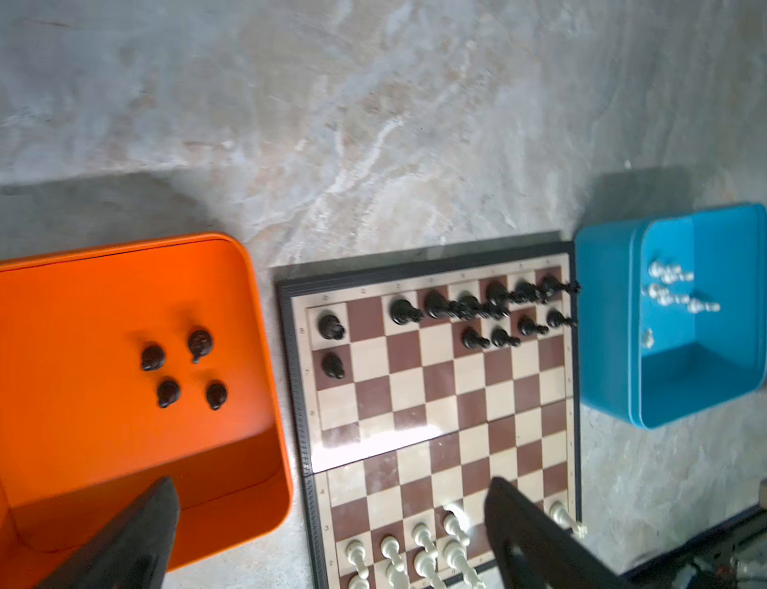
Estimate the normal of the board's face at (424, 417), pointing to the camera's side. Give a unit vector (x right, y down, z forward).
[0.42, 0.07, -0.91]

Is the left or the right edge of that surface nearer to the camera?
the left edge

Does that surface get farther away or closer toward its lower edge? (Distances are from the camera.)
farther away

